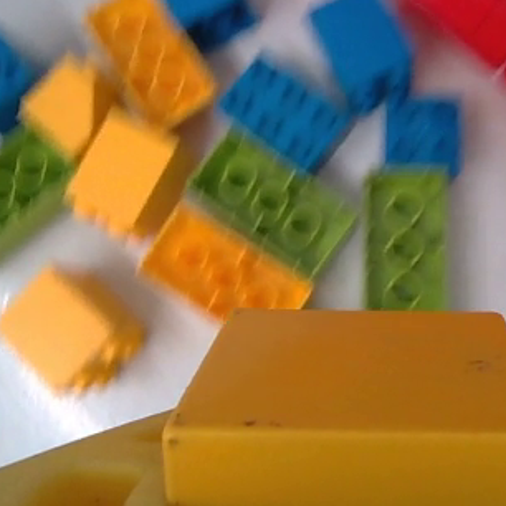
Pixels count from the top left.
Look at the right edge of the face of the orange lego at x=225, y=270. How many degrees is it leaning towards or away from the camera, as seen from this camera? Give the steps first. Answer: Normal (right, down, forward): [-0.27, -0.04, -0.96]
Result: towards by 18 deg
